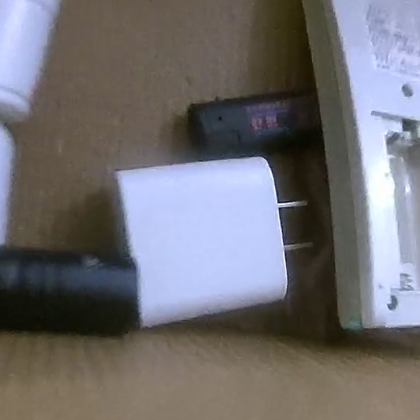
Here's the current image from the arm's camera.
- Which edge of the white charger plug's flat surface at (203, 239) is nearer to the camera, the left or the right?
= Left.
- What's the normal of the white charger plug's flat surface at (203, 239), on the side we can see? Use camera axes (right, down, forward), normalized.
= (0.25, -0.18, -0.95)
